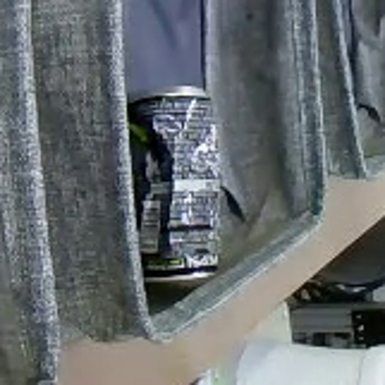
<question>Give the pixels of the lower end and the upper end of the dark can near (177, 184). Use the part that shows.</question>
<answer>(180, 281) and (177, 87)</answer>
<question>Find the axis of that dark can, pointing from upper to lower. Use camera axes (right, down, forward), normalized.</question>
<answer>[0.03, 1.00, -0.05]</answer>
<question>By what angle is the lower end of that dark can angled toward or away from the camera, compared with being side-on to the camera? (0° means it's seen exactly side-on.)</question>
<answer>toward the camera by 4 degrees</answer>
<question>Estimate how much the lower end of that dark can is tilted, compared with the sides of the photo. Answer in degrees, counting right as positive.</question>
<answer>1</answer>
